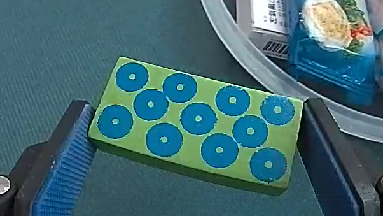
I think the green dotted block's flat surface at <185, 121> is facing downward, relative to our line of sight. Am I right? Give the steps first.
Normal (right, down, forward): [-0.02, -0.41, -0.91]
Result: nope
